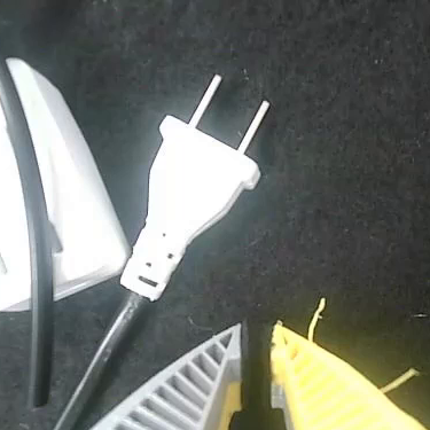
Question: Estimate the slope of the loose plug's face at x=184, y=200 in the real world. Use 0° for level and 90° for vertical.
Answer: 2 deg.

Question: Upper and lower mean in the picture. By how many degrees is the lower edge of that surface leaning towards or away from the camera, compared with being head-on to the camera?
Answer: 8 deg towards.

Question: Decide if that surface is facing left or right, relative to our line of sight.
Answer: Left.

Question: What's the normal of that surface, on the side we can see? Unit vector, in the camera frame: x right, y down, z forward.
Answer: (-0.17, -0.12, -0.98)

